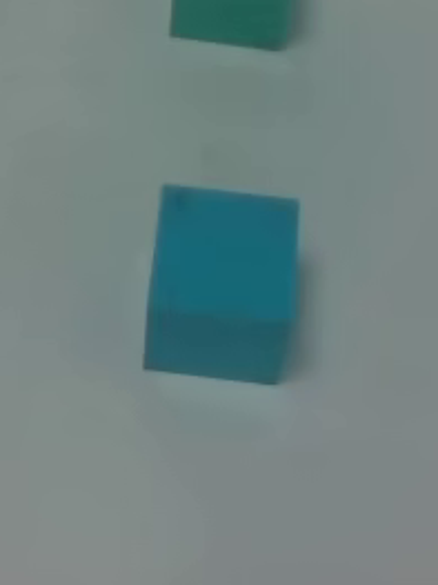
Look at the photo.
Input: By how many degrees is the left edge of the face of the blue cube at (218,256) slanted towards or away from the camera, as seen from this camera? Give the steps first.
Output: Normal (right, down, forward): (0.08, -0.47, -0.88)
Result: towards by 5 deg
